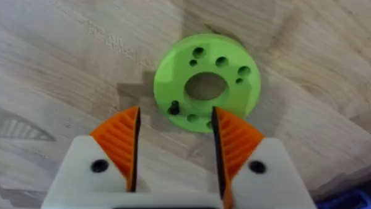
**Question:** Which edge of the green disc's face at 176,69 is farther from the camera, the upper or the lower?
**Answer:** Lower

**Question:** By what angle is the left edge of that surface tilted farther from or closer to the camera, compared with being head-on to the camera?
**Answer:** Farther by 4°

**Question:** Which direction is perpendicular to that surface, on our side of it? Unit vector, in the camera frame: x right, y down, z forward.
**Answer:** [-0.03, 0.52, -0.85]

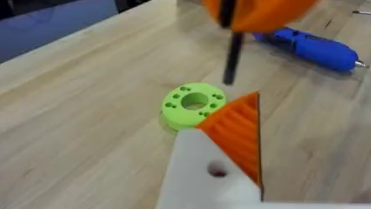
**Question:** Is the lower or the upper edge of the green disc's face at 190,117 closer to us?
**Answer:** Lower

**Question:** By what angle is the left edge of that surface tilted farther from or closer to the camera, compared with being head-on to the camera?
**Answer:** Farther by 11°

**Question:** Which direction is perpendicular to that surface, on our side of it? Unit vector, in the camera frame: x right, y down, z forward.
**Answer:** [-0.14, -0.75, -0.64]

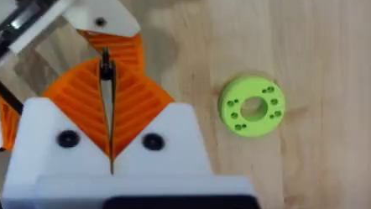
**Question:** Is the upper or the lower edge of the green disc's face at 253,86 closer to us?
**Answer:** Upper

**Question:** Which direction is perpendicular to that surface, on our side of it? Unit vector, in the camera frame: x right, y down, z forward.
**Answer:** [0.21, 0.35, -0.91]

